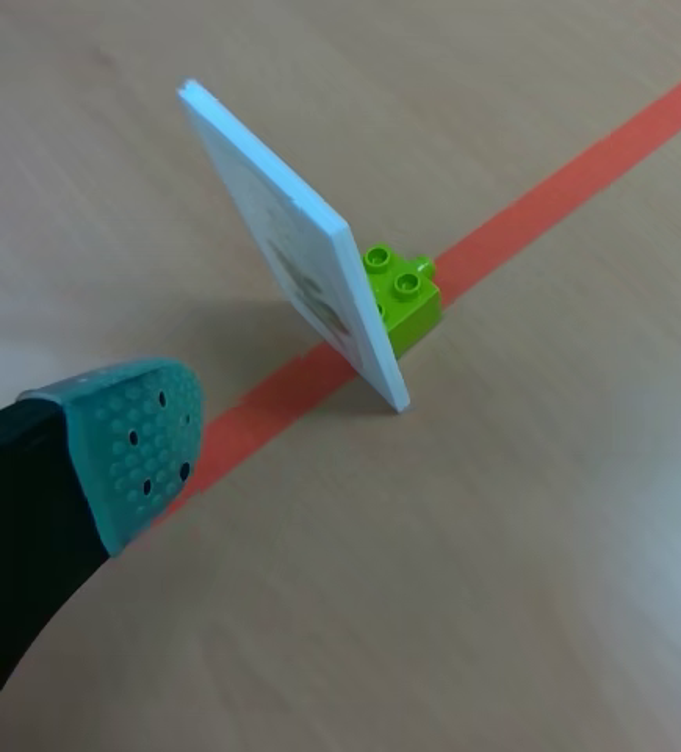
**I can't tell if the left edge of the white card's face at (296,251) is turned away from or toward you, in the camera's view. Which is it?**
away

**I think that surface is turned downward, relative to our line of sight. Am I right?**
yep

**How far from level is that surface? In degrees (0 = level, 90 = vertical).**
86 degrees

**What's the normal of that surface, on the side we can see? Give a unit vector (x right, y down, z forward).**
(-0.77, 0.63, -0.13)

